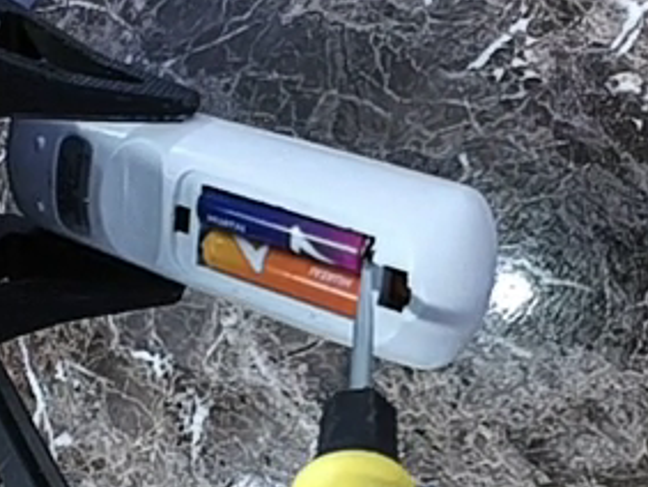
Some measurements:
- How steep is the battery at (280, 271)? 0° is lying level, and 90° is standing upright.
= 12°.
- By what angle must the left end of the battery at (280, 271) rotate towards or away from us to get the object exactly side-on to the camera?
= Turn it 26° towards us.
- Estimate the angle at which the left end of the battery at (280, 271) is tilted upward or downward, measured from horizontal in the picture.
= 19° up.
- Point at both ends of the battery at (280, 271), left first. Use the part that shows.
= (201, 245) and (359, 297)
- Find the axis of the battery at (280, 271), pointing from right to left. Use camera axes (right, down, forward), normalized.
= (-0.88, -0.27, 0.40)
